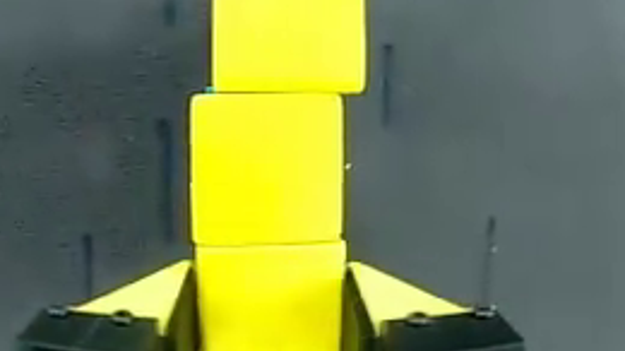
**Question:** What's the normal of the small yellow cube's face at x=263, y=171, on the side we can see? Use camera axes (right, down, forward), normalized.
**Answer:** [0.14, 0.17, -0.98]

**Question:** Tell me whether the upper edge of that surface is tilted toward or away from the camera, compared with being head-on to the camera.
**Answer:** Toward the camera.

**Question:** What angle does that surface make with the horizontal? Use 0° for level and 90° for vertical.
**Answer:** 1°.

